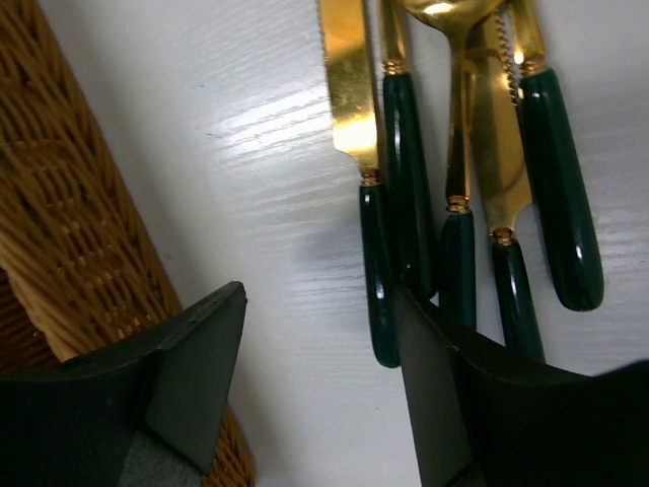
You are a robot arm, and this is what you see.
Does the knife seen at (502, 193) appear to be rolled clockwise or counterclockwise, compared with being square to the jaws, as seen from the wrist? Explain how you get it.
Ends: upper (482, 17); lower (520, 361)
Axis, lower to upper (right, down, forward): [-0.22, -0.94, -0.26]
Fingers: [0.02, -0.77, 0.64]
Result: Counterclockwise

